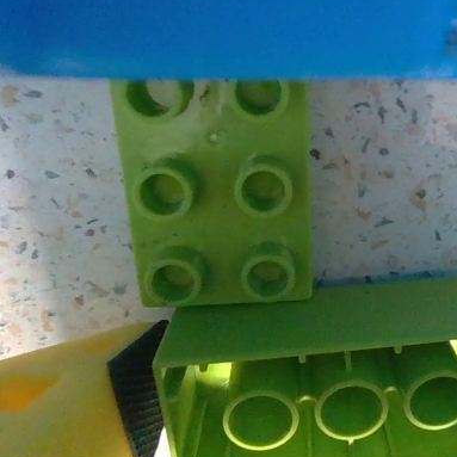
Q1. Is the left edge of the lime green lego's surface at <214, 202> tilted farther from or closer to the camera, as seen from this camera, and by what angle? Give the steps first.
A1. Normal (right, down, forward): (-0.13, 0.40, -0.91)
Result: 10 deg farther from the camera

